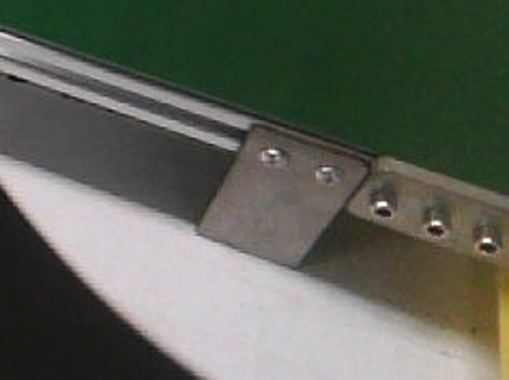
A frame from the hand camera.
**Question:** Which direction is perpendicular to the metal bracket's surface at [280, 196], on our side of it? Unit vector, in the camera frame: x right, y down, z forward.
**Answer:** [-0.14, 0.84, -0.53]

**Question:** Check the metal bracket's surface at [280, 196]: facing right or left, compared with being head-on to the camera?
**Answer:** left

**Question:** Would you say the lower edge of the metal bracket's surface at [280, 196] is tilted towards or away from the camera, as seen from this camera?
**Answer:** away from the camera

